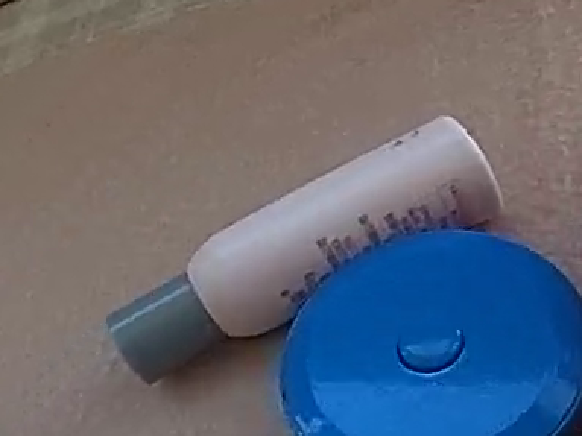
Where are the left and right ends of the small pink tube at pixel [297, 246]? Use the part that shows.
[123, 359] and [477, 144]
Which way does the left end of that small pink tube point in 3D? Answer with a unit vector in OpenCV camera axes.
x=-0.84, y=0.55, z=0.05
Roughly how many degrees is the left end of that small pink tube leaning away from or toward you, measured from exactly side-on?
Away by 4°
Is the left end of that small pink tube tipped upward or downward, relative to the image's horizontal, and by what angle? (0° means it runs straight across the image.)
Down by 31°
